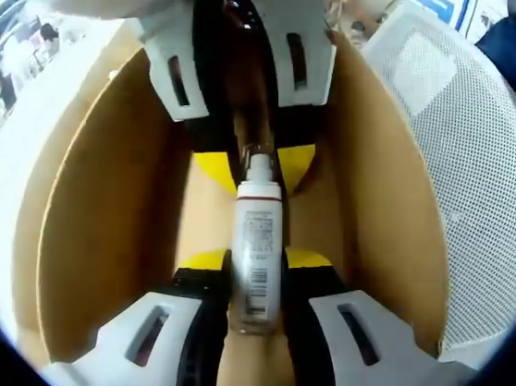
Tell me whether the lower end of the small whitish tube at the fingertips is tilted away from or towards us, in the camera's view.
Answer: Towards us
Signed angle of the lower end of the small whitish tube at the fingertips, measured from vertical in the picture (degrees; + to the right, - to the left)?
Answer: -1
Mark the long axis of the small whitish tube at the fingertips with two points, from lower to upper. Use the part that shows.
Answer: (x=255, y=333) and (x=259, y=154)
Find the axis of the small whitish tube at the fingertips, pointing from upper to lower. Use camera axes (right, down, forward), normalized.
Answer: x=-0.02, y=0.89, z=-0.46
